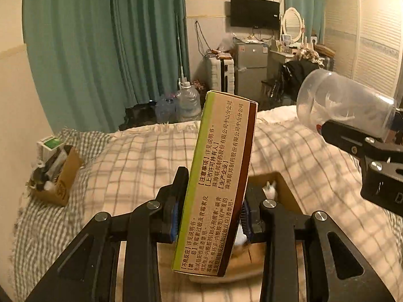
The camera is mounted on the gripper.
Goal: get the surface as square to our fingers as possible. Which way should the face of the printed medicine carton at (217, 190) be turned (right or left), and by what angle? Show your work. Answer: Normal (right, down, forward): [0.07, -0.13, -0.99]
Fingers: [0.03, -0.39, 0.92]
Result: turn it left by 7°
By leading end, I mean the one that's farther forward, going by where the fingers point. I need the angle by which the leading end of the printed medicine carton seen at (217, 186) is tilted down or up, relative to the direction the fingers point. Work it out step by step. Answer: Ends: upper (233, 93); lower (197, 276)
Axis, lower to upper (right, down, forward): [0.20, -0.97, 0.14]
Fingers: [0.03, -0.39, 0.92]
Result: up by 58°
